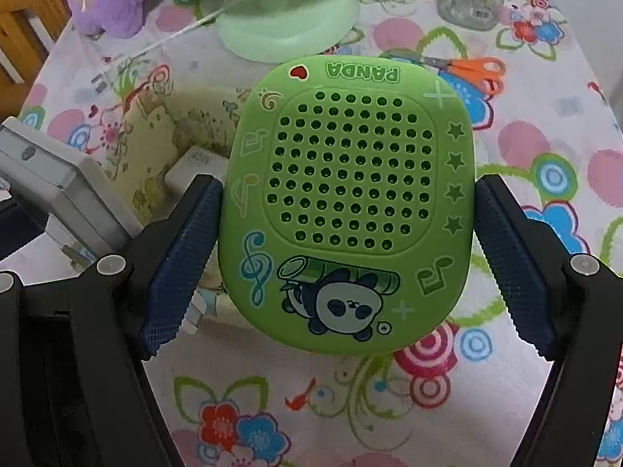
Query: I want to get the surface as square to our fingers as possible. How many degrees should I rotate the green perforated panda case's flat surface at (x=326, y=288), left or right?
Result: 0°
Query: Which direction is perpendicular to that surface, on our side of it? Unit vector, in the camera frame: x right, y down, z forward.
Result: x=-0.09, y=-0.10, z=-0.99
